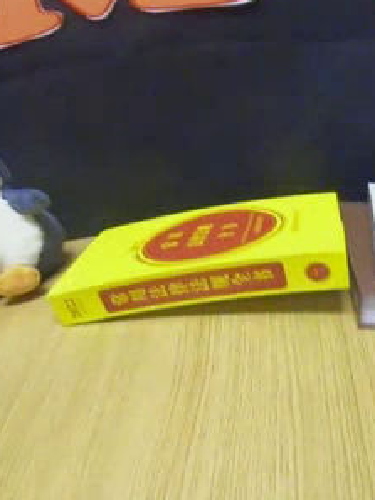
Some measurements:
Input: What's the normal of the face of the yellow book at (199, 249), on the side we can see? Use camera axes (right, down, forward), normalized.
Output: [-0.29, -0.89, -0.36]
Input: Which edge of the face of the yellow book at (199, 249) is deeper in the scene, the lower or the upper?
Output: upper
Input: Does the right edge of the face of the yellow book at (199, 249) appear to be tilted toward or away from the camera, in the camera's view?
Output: toward
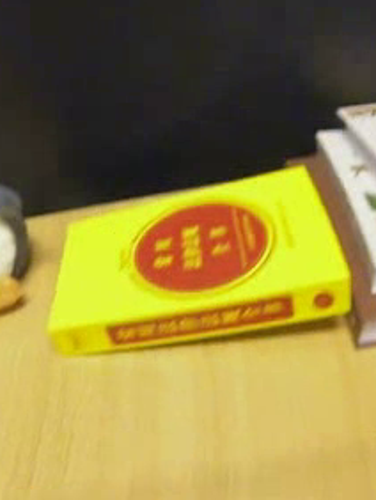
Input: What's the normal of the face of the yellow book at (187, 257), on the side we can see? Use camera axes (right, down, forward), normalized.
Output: [-0.24, -0.75, -0.62]
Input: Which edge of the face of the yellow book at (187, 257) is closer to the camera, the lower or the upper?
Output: lower
